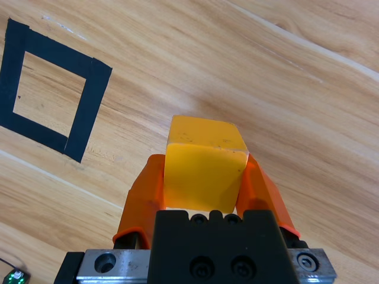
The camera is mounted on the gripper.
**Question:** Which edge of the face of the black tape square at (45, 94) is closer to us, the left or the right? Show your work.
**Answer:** Normal (right, down, forward): x=-0.12, y=0.26, z=-0.96
Result: right

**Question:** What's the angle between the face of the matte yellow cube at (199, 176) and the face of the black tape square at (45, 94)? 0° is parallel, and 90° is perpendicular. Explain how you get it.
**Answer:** Normal (right, down, forward): x=-0.02, y=0.41, z=-0.91
Other normal: x=-0.12, y=0.26, z=-0.96
Result: 10°

